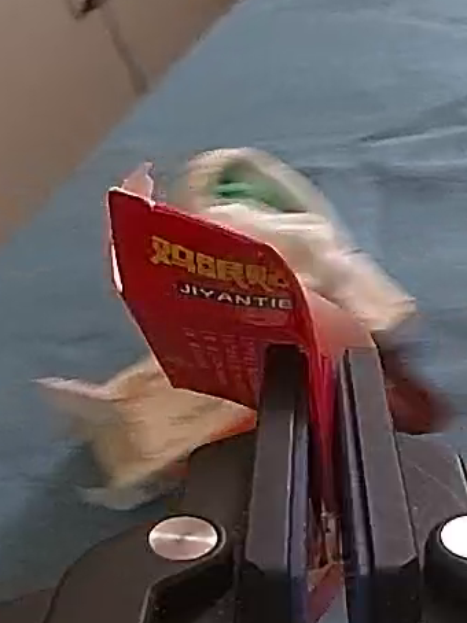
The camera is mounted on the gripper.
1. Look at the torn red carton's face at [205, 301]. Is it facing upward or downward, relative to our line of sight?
Down.
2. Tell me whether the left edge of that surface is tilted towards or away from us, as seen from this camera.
Away.
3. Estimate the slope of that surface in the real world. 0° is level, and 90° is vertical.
82 degrees.
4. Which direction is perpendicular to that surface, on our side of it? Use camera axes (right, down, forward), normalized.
[-0.57, 0.60, -0.57]
